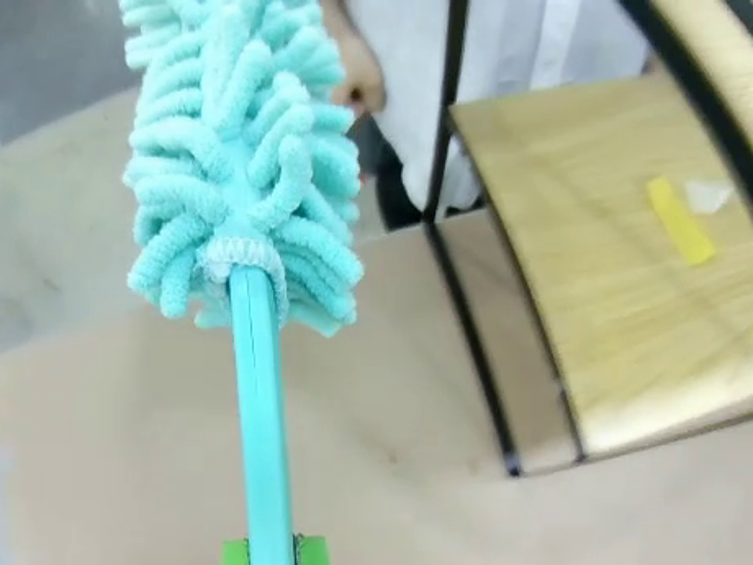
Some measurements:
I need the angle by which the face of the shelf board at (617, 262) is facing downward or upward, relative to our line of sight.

upward by 24 degrees

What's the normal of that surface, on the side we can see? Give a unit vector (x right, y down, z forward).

x=-0.01, y=-0.36, z=-0.93

